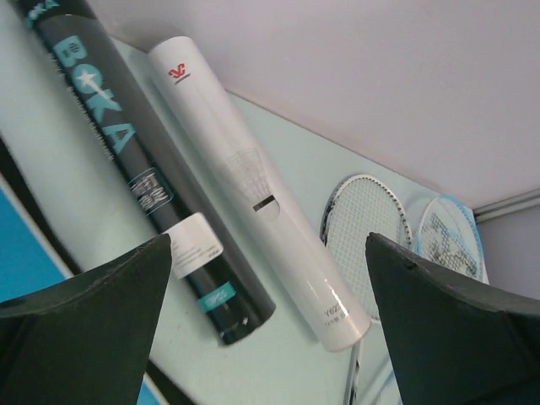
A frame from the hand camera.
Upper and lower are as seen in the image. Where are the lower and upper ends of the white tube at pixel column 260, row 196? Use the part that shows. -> column 353, row 344 and column 163, row 41
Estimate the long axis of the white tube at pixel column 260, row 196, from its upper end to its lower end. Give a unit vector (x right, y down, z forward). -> (0.53, 0.85, -0.03)
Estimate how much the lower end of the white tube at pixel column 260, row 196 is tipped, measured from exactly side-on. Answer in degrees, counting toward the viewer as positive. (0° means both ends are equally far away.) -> 5
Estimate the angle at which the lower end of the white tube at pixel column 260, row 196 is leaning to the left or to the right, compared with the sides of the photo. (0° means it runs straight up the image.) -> right by 32°
